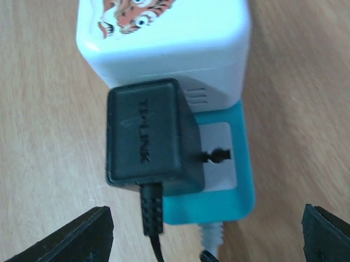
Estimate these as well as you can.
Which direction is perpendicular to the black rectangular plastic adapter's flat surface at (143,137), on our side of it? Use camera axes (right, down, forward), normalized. (-0.22, -0.29, -0.93)
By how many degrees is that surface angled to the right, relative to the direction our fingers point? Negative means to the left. -7
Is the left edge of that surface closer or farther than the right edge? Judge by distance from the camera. farther
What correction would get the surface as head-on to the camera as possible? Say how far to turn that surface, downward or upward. turn it 17 degrees down
